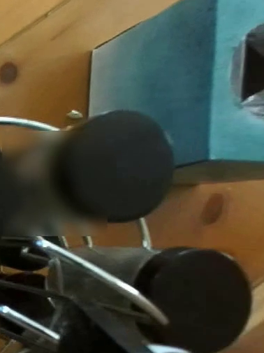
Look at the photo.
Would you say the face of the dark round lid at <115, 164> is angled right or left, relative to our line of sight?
Right.
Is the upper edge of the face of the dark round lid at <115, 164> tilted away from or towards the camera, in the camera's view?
Away from the camera.
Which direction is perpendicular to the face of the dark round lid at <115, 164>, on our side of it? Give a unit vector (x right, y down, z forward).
x=0.53, y=-0.10, z=-0.84
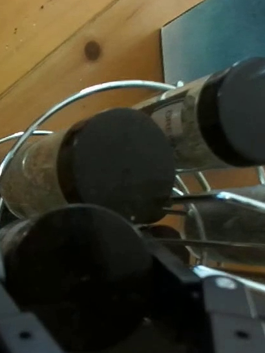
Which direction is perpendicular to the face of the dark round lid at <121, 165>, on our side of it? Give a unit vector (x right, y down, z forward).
x=0.49, y=-0.07, z=-0.87
